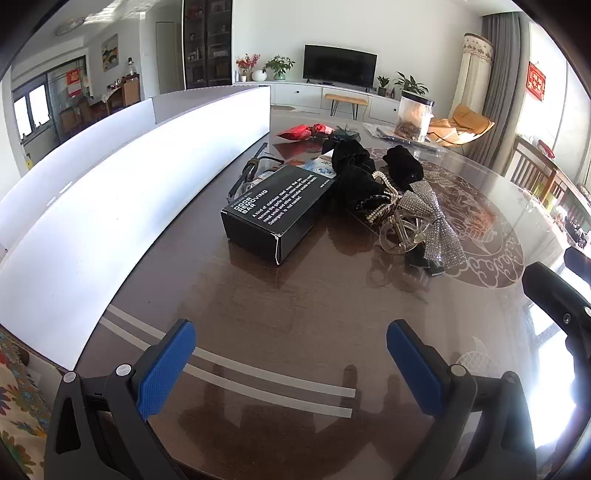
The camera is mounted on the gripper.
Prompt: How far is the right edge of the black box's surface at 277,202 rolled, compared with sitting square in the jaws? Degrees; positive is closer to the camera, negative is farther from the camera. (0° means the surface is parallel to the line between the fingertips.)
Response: -3

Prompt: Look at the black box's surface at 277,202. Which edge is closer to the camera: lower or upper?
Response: lower

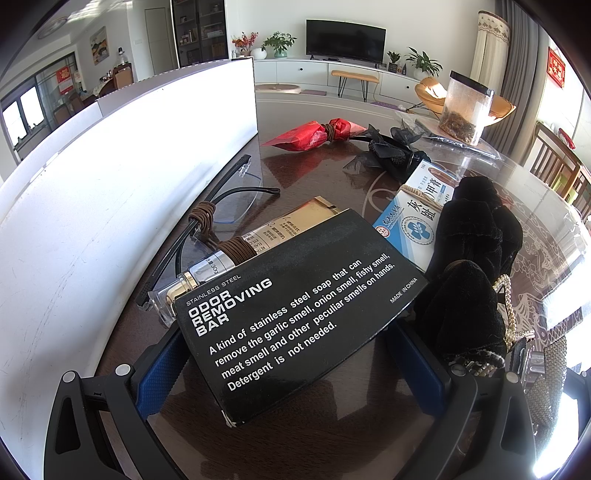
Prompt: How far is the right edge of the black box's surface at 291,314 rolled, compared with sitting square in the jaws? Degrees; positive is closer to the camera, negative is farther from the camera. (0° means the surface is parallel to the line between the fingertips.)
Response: 1

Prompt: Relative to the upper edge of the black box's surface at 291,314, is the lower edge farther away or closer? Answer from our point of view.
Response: closer

